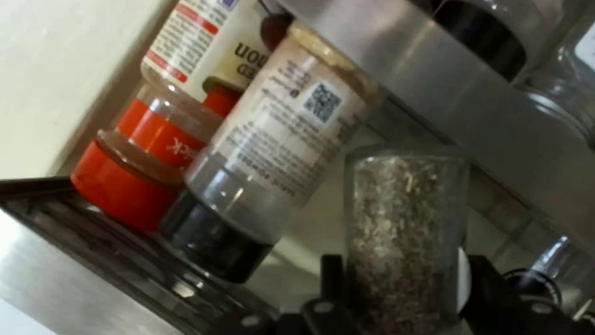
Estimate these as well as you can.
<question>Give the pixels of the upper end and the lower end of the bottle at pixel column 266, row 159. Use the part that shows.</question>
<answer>column 338, row 50 and column 196, row 265</answer>
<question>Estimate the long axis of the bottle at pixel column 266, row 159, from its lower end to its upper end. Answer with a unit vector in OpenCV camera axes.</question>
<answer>(0.56, -0.83, -0.05)</answer>
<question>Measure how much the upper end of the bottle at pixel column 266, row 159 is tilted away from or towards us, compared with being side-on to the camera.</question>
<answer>5 deg towards</answer>
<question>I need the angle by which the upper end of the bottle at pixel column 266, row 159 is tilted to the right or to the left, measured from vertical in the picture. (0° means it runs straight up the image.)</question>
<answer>33 deg right</answer>
